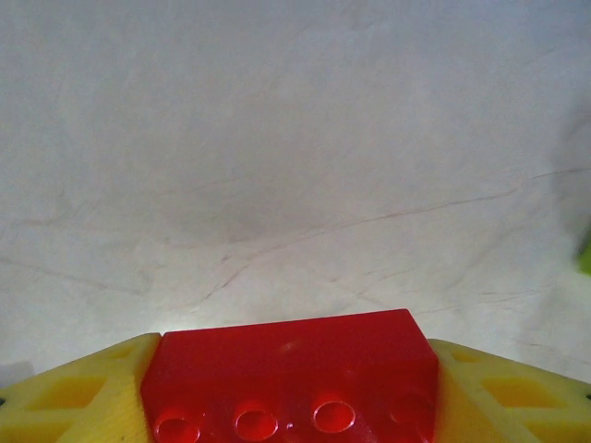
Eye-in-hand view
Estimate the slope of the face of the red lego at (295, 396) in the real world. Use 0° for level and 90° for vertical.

9 degrees

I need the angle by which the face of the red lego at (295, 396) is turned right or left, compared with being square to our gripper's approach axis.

2 degrees right

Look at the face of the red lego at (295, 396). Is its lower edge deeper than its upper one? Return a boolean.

True

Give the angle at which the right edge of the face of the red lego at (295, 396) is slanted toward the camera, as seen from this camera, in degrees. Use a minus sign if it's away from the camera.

-3

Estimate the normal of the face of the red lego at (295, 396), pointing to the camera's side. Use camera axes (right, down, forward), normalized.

(0.04, 0.08, -1.00)

